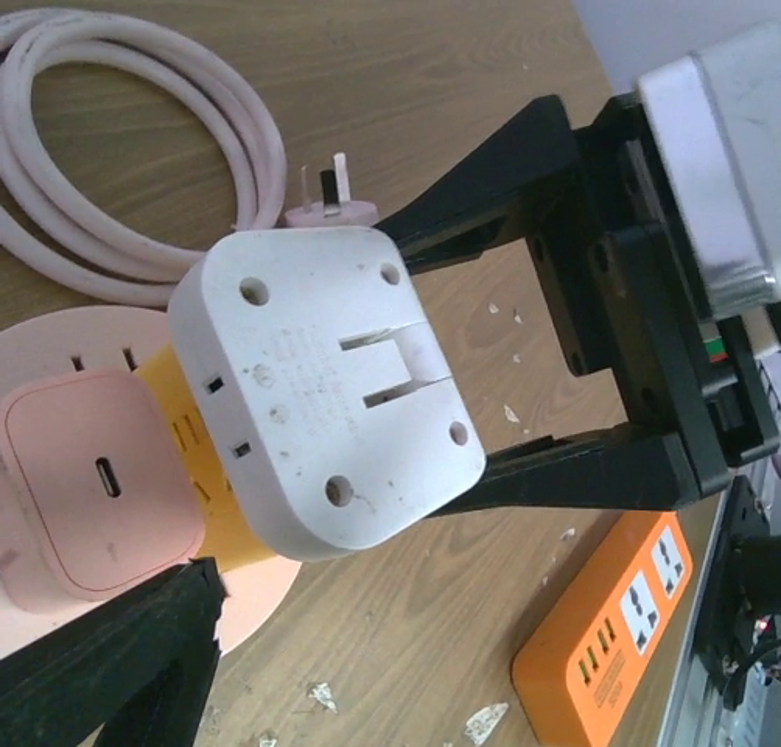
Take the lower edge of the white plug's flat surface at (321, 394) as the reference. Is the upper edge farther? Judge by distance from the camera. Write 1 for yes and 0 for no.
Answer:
1
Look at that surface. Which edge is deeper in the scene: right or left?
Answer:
The right edge
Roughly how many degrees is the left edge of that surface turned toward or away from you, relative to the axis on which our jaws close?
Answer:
48° toward me
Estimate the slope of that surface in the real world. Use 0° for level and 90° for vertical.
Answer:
5°
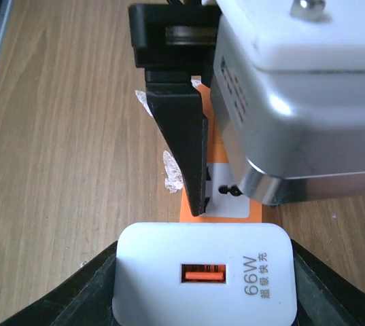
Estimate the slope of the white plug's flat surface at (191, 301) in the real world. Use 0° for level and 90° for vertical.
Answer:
6°
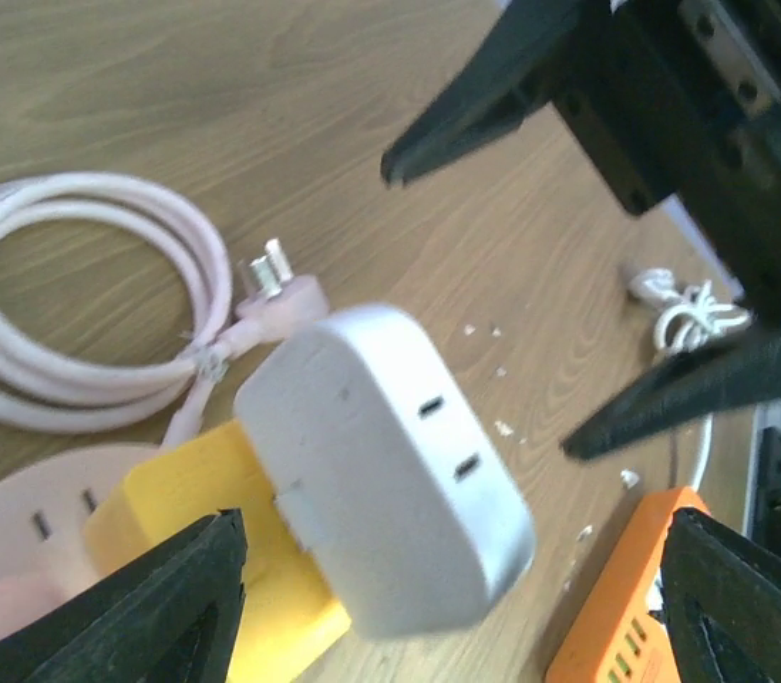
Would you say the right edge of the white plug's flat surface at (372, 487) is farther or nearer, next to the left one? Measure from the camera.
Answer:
Nearer
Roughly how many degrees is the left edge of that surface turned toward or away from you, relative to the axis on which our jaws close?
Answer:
35° away from me
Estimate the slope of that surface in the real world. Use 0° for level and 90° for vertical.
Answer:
84°
